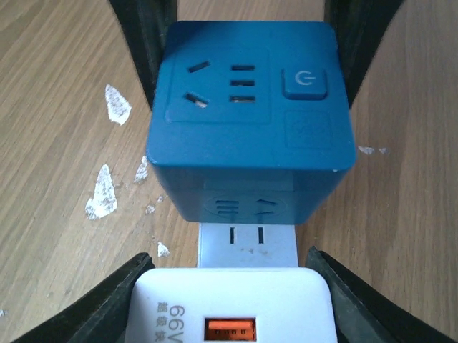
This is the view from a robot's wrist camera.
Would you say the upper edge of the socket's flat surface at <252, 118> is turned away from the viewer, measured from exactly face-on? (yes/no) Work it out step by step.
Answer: Normal (right, down, forward): x=-0.03, y=-0.41, z=-0.91
Result: Yes.
